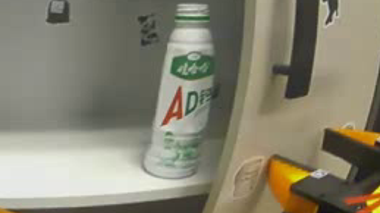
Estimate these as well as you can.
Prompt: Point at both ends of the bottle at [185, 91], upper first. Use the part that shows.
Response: [193, 3] and [167, 178]

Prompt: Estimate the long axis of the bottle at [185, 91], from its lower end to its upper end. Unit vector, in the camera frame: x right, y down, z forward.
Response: x=0.11, y=-0.96, z=-0.24

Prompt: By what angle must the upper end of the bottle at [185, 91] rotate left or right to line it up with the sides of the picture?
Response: Turn it 8° left

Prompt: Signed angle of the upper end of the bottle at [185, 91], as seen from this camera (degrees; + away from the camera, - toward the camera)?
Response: -13

